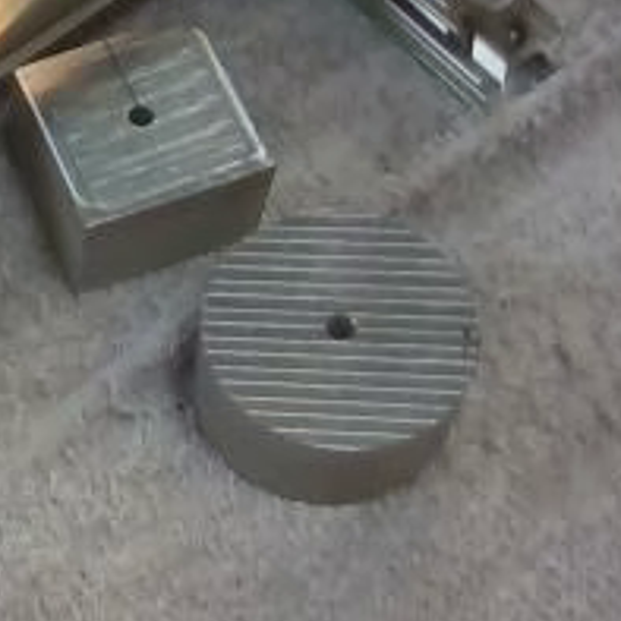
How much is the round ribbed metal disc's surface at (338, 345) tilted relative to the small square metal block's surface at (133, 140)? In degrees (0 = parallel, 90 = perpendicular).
2°
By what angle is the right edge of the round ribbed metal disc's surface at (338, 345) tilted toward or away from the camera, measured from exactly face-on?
Away by 7°
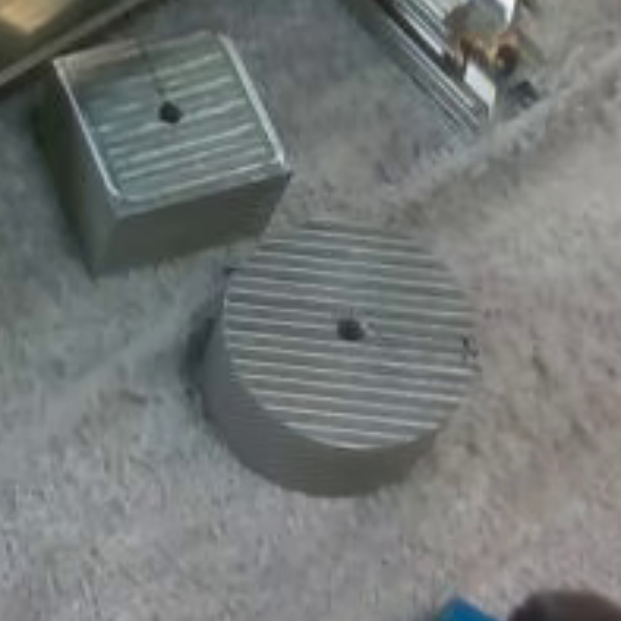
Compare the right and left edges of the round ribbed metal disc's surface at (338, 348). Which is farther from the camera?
Right
